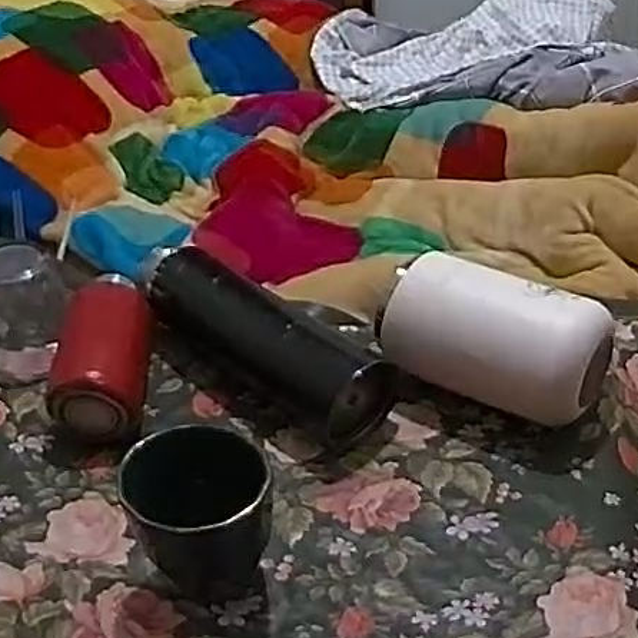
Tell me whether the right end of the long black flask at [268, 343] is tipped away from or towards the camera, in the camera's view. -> Towards the camera.
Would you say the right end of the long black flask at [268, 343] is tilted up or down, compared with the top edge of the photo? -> Down.
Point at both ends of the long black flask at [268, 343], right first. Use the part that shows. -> [380, 420] and [159, 261]
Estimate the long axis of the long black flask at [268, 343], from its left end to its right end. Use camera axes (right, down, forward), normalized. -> [0.68, 0.45, -0.58]
